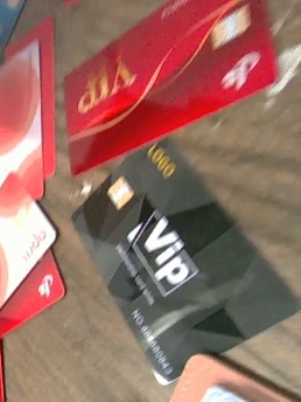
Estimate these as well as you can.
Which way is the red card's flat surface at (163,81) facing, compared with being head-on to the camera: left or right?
left

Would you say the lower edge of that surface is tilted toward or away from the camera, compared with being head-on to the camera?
toward

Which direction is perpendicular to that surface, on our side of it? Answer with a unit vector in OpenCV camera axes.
[-0.55, -0.18, -0.81]

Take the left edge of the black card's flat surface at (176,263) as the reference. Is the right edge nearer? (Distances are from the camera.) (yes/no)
yes

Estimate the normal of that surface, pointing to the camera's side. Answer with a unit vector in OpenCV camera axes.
[-0.55, -0.18, -0.82]

